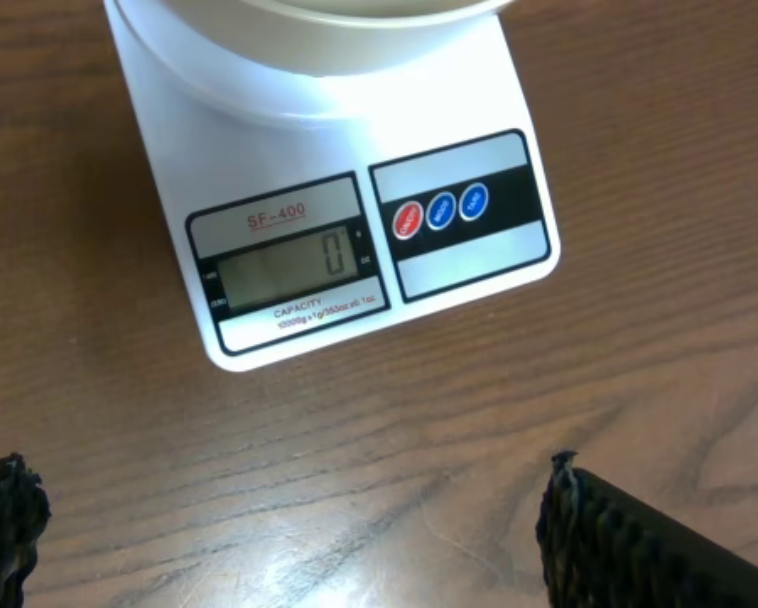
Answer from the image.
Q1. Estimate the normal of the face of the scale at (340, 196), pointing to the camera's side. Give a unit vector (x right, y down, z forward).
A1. [0.30, 0.02, -0.96]

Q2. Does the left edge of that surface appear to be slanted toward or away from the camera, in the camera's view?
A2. Toward

